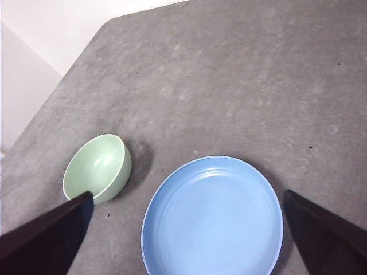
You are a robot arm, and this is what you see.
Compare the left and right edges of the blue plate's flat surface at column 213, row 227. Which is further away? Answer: left
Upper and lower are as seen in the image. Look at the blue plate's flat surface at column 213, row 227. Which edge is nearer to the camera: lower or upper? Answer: lower
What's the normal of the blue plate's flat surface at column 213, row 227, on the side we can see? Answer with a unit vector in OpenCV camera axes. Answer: x=-0.42, y=-0.51, z=-0.75
